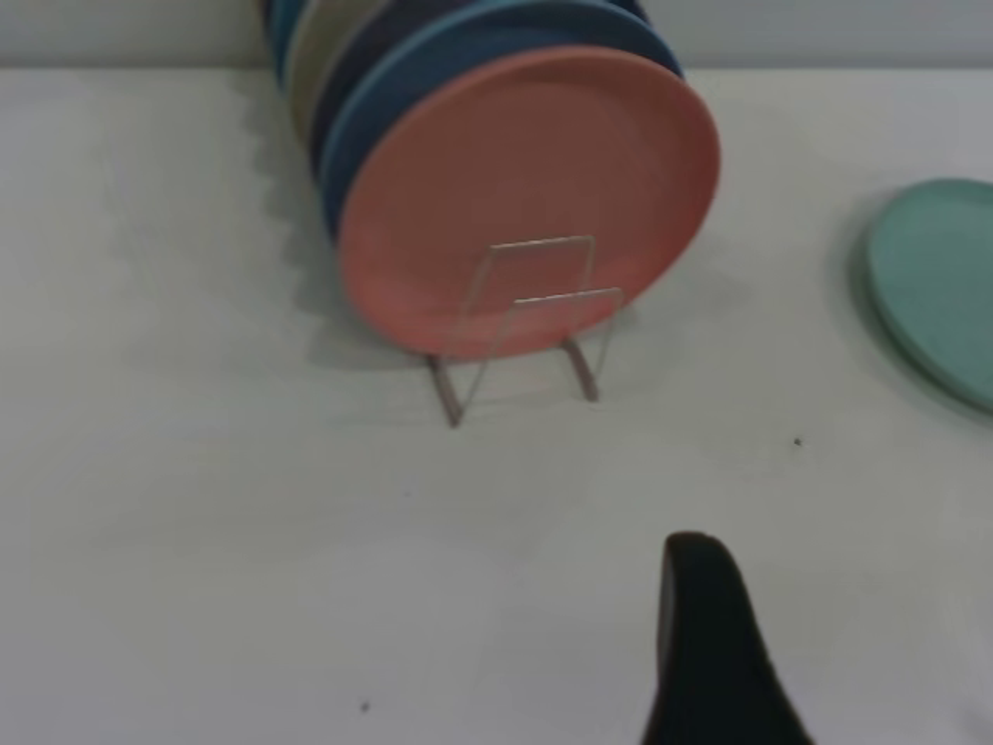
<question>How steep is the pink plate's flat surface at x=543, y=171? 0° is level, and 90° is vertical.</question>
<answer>87 degrees</answer>
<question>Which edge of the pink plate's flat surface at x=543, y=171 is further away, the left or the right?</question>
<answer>The right edge</answer>
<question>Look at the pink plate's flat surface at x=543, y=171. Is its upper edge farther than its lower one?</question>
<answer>Nope</answer>
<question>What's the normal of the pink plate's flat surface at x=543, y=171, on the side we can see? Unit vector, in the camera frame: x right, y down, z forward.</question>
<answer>(0.29, 0.78, -0.55)</answer>
